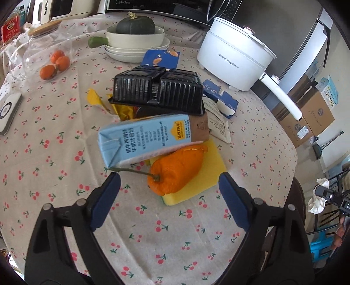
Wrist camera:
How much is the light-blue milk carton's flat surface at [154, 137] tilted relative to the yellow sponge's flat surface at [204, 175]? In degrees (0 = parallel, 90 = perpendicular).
21 deg

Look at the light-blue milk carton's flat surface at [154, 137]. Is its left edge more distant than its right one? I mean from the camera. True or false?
false

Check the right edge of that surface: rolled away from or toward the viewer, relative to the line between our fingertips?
away from the viewer

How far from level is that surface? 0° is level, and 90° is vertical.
32 deg

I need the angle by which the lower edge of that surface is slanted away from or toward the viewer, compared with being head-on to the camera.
0 deg

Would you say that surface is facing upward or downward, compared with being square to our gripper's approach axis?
upward

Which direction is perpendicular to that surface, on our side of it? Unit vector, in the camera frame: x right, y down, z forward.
(0.51, 0.04, -0.86)

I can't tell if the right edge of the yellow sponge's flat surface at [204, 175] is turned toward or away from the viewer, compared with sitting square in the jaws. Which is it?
away from the viewer

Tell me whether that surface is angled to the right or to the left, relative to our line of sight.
to the right

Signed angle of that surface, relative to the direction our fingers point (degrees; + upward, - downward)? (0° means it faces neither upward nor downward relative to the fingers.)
37

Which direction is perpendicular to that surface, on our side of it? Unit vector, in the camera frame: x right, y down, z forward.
(0.40, -0.32, -0.86)

